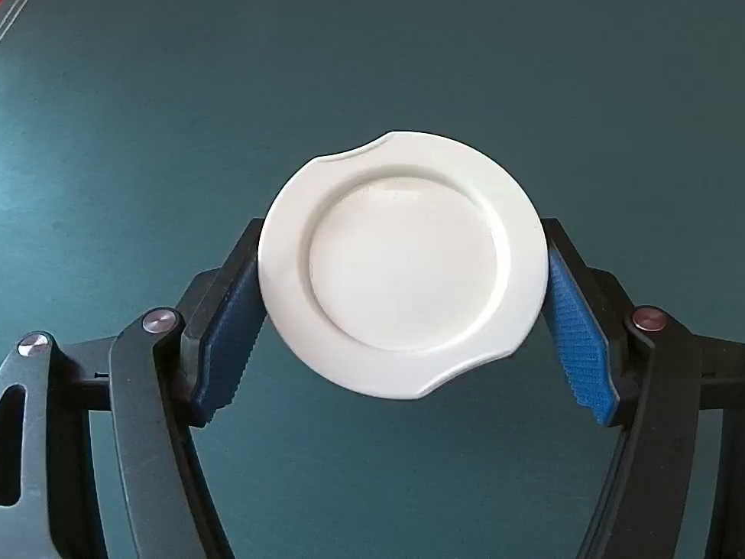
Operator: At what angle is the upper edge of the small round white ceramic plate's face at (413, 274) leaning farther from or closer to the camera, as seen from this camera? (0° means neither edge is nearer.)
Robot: farther by 16°
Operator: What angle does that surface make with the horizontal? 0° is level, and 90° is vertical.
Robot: 9°
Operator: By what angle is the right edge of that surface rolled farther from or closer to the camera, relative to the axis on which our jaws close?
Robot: closer by 3°
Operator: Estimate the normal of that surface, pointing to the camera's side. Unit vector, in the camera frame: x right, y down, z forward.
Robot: (-0.10, -0.27, -0.96)
